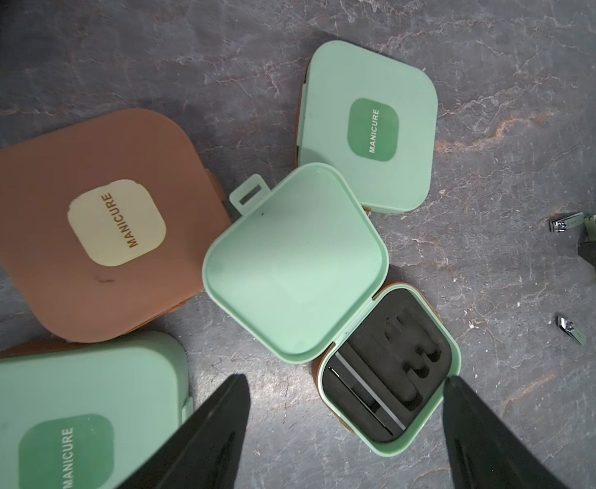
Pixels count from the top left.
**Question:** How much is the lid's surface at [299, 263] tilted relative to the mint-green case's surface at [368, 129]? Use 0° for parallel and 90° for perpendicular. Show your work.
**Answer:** Normal (right, down, forward): [0.31, 0.20, -0.93]
Other normal: [0.16, 0.04, -0.99]
Result: 13 deg

